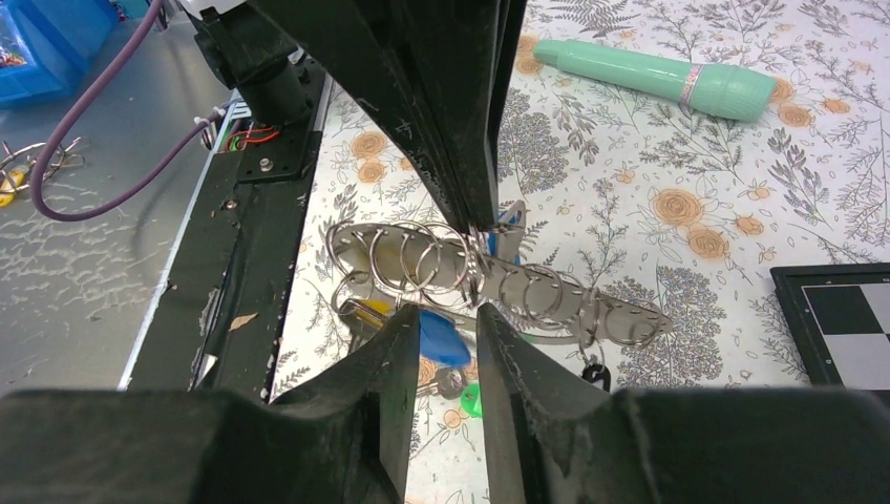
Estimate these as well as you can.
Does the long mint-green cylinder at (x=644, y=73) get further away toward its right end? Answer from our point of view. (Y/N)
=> N
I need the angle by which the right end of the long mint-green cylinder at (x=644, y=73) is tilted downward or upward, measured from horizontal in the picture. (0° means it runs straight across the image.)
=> down by 14°
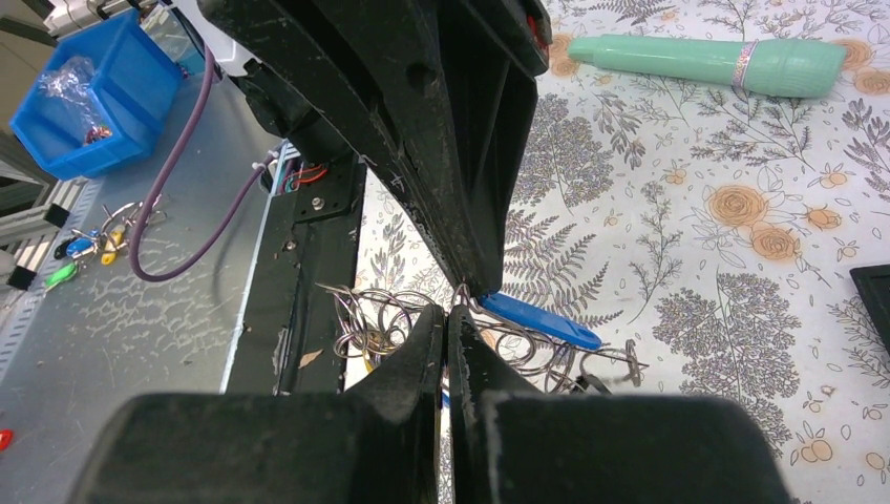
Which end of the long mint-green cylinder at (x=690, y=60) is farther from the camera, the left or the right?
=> left
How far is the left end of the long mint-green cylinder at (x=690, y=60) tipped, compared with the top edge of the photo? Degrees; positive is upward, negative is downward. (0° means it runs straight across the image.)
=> 5
